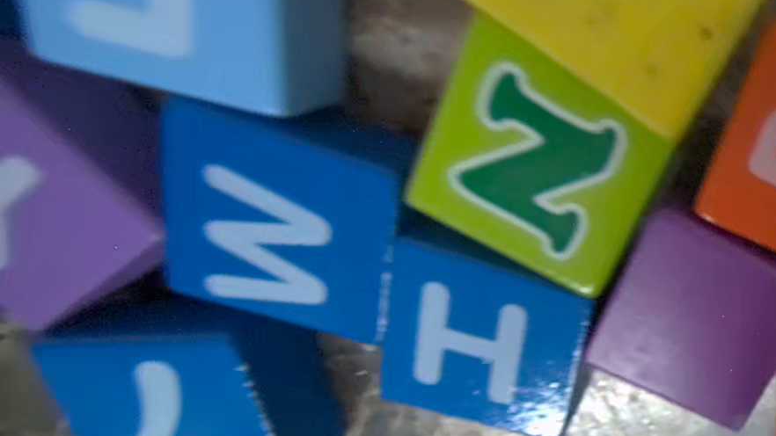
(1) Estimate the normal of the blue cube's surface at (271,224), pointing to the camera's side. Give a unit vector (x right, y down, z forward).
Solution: x=-0.49, y=0.33, z=-0.81
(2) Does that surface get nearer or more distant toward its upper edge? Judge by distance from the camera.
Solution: nearer
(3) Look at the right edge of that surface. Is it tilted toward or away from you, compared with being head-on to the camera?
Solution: toward
